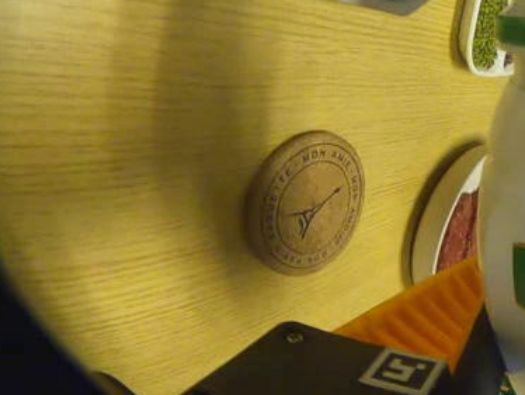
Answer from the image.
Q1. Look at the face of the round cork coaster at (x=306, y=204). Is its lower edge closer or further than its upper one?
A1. further

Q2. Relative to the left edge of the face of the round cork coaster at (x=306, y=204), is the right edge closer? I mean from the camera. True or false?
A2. false

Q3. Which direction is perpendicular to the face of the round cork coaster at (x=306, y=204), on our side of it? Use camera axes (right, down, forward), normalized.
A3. [0.64, 0.22, -0.73]

